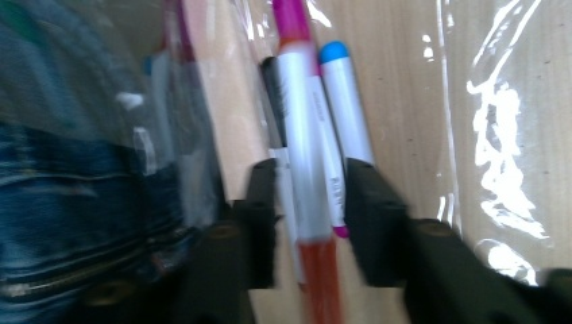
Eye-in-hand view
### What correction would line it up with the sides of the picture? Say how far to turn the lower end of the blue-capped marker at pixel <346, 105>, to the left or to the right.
turn it 14° to the left

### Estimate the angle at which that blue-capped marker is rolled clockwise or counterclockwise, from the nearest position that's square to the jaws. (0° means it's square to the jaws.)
16° counterclockwise

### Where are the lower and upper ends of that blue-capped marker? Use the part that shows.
<361, 167> and <330, 41>

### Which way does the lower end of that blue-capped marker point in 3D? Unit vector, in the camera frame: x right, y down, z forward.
x=0.26, y=0.96, z=0.12

